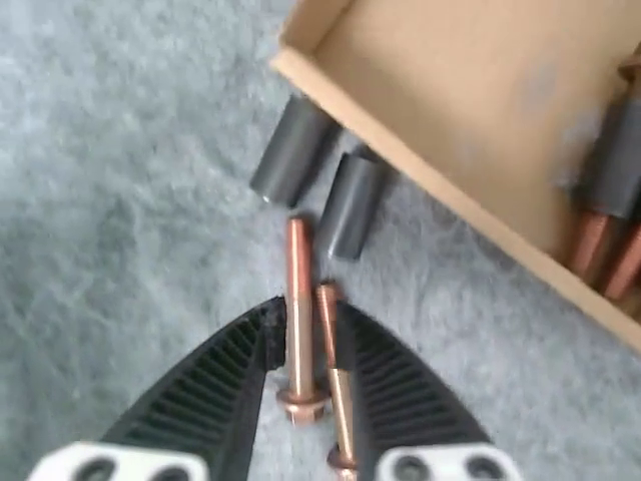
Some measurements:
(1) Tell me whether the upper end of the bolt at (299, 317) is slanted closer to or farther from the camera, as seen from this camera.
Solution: closer to the camera
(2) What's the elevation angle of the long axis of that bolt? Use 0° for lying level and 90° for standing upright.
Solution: 0°
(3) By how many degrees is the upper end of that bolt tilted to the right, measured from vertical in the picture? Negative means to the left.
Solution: -1
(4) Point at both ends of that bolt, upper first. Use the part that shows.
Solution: (297, 218) and (302, 424)
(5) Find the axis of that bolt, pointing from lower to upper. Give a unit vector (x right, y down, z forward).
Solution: [-0.02, -0.99, -0.15]
